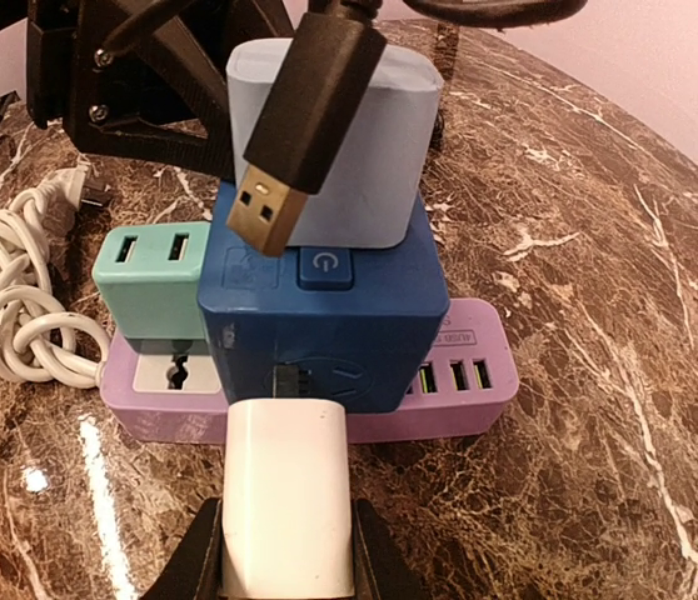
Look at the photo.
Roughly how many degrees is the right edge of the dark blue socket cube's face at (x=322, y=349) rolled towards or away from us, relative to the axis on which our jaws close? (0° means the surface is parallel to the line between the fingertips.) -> Towards us by 1°
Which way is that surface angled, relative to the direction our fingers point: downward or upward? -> Downward
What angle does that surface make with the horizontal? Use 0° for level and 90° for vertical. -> 89°
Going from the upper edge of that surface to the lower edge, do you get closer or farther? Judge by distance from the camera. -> Farther
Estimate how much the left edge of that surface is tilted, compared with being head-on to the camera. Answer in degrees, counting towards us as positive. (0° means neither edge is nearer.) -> 3
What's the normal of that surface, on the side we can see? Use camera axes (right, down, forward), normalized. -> x=0.07, y=0.78, z=-0.62
